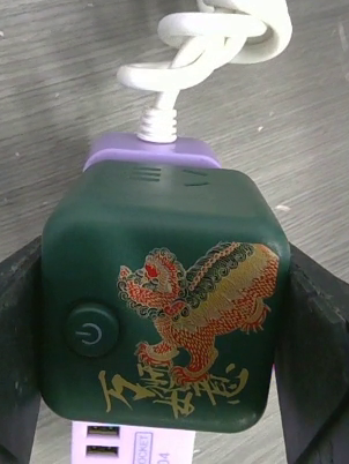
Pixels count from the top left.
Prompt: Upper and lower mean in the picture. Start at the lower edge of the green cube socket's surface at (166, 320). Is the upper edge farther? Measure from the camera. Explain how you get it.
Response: Normal (right, down, forward): x=0.02, y=0.29, z=-0.96
Result: No.

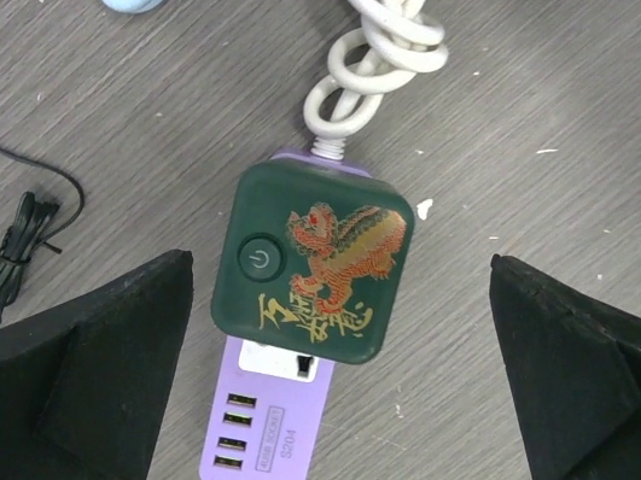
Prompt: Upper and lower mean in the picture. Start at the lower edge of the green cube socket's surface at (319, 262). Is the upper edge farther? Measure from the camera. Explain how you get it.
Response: Normal (right, down, forward): x=-0.06, y=0.18, z=-0.98
Result: No.

